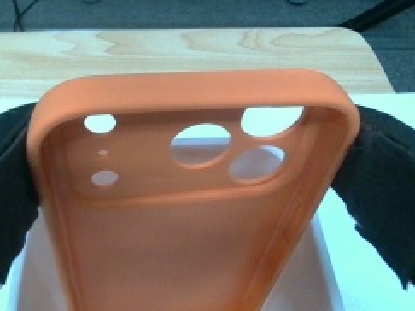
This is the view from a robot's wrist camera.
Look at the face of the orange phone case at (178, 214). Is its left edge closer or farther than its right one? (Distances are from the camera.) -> Closer.
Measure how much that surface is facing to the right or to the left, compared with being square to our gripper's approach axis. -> 5° to the right.
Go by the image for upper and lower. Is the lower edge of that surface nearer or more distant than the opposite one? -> More distant.
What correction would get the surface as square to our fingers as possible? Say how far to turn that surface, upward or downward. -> Turn it 15° upward.
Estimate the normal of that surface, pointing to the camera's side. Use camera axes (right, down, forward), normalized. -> x=0.20, y=0.65, z=-0.73
